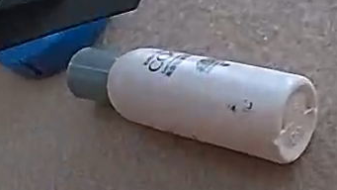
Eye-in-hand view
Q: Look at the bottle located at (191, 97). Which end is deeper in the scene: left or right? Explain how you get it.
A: Ends: right (313, 130); left (68, 68)
Axis, left to right (right, down, forward): (0.74, 0.19, -0.65)
Result: Left
